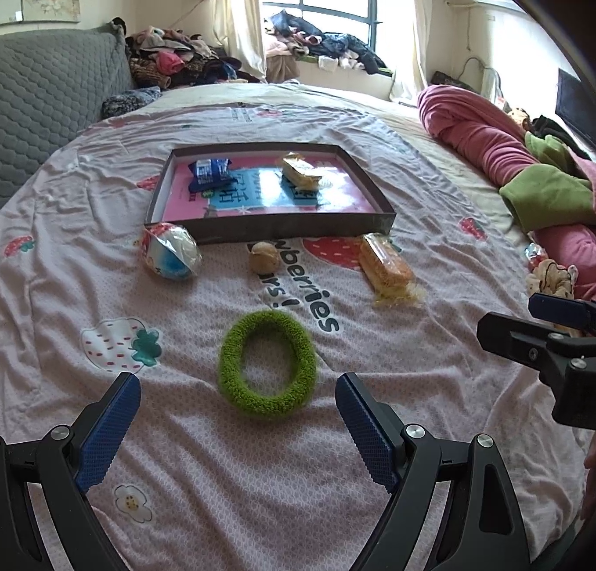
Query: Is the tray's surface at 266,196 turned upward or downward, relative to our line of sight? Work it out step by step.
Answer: Normal (right, down, forward): [0.13, -0.63, -0.77]
Result: Up
